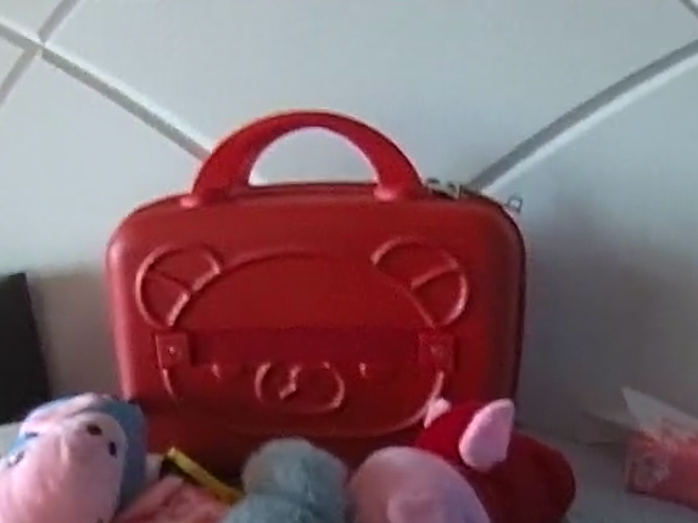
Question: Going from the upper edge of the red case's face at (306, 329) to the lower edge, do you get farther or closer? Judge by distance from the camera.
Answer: farther

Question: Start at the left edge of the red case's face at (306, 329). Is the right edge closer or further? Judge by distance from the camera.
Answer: closer

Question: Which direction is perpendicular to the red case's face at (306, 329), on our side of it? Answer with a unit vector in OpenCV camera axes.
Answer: [-0.13, 0.10, -0.99]

